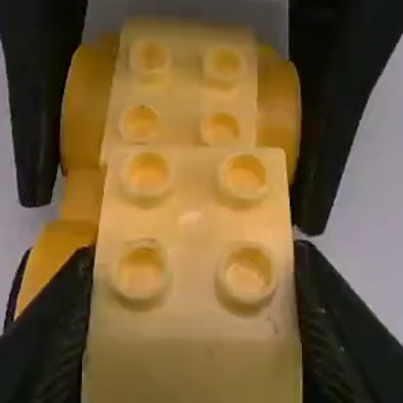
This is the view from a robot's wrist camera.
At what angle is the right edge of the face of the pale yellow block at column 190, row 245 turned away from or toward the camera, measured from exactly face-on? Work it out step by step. Normal (right, down, forward): x=0.03, y=-0.40, z=-0.92
Result: 1 degree away from the camera
